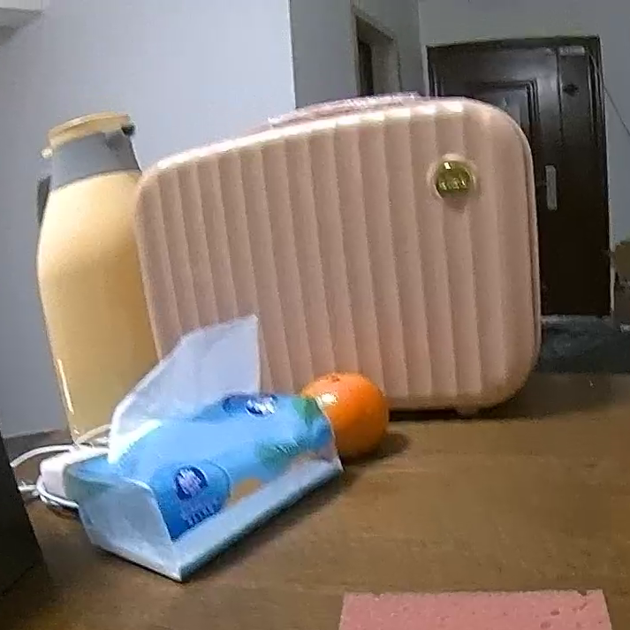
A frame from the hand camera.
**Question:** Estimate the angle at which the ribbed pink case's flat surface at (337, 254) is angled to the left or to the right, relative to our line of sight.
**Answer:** left by 18 deg

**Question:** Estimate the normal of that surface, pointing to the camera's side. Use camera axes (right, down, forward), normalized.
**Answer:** (-0.33, 0.19, -0.92)

